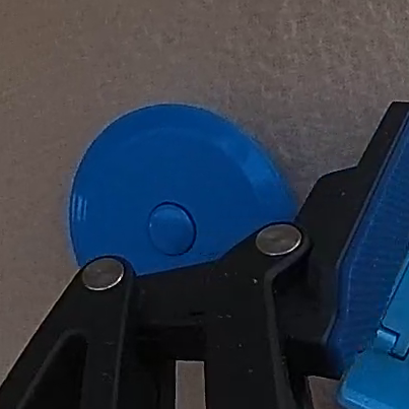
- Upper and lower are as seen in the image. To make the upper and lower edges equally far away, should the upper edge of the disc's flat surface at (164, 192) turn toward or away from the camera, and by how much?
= turn it toward the camera by 3°
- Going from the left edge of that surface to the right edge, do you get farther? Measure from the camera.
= nope
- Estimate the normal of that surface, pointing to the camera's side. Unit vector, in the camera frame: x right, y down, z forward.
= x=-0.30, y=-0.03, z=-0.95
